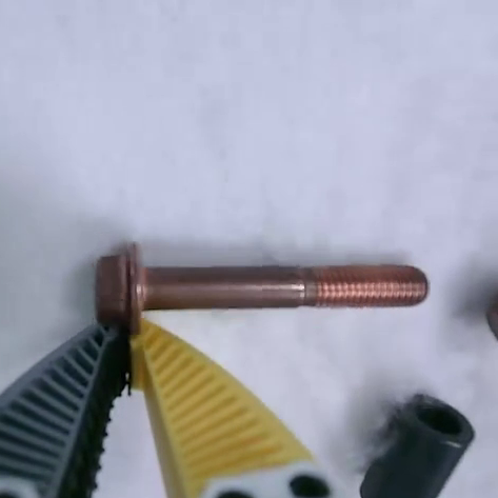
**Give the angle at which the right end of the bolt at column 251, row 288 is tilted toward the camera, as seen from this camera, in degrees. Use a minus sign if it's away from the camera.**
-14

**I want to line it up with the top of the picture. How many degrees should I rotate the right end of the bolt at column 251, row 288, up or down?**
Turn it 1° down.

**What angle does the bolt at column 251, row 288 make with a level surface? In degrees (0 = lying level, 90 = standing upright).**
2°.

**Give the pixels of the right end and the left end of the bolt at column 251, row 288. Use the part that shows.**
column 429, row 285 and column 95, row 291

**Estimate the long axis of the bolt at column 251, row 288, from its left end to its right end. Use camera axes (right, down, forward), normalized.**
(0.98, -0.01, 0.22)

